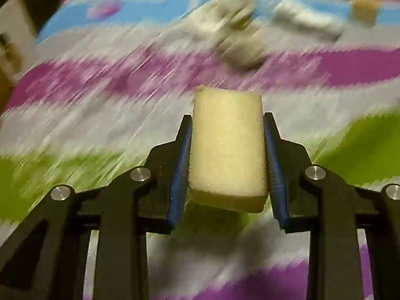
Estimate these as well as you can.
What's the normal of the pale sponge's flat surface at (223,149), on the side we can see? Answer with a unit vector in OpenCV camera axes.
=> (-0.10, -0.39, -0.92)
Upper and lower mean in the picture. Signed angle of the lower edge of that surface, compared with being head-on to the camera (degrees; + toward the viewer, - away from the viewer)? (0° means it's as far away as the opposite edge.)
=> 23
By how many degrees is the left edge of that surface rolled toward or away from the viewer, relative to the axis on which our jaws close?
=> 2° away from the viewer.
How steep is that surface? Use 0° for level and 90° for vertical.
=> 9°.
